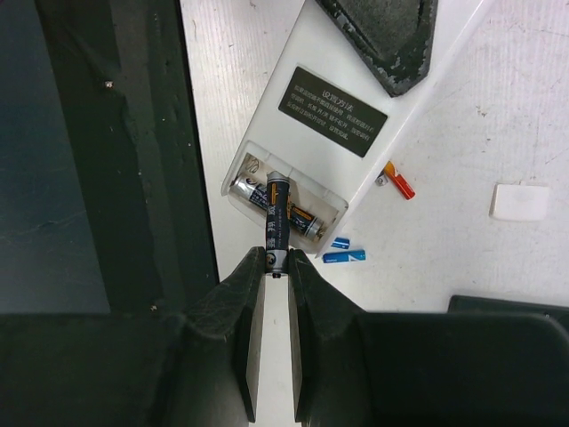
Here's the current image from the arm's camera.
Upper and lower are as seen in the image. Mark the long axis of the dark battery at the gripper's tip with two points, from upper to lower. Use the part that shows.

column 279, row 172 and column 275, row 277

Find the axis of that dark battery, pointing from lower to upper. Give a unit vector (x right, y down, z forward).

(0.04, -1.00, 0.05)

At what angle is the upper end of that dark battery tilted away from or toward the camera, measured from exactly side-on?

1 degree away

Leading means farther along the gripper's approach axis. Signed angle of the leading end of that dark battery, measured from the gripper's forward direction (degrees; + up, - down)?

37

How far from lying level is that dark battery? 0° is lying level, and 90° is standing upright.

19 degrees

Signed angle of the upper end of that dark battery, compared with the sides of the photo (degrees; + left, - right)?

-2

